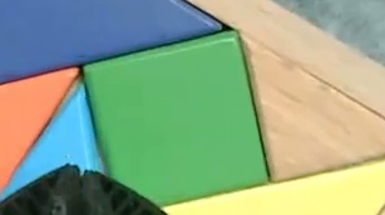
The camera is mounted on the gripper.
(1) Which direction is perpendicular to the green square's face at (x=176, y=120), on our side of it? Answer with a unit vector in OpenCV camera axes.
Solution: x=0.08, y=0.13, z=-0.99
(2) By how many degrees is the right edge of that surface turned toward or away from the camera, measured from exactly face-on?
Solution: away by 3 degrees
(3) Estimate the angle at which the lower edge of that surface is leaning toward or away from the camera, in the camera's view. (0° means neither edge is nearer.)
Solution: away by 9 degrees
